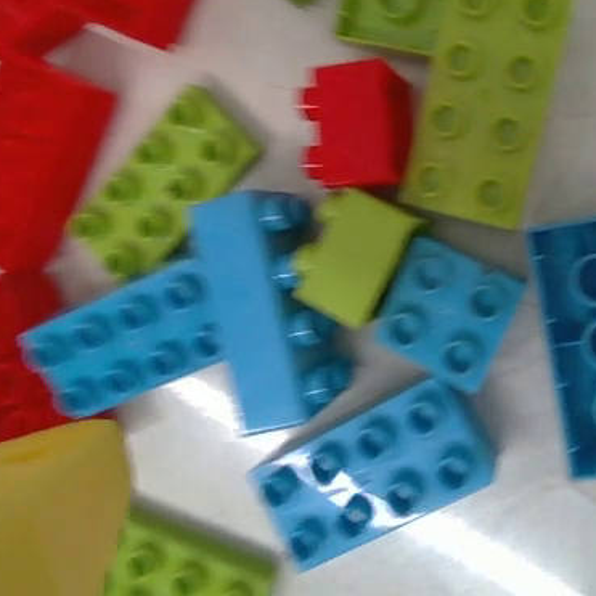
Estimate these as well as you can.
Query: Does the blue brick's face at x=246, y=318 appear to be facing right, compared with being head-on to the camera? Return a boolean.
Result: false
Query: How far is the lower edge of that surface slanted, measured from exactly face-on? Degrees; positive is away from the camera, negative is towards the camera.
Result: 10
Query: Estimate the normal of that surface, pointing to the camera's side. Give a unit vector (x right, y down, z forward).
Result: [-0.38, 0.12, -0.91]
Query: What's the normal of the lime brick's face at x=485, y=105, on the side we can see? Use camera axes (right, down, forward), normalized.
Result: [-0.39, 0.11, -0.91]
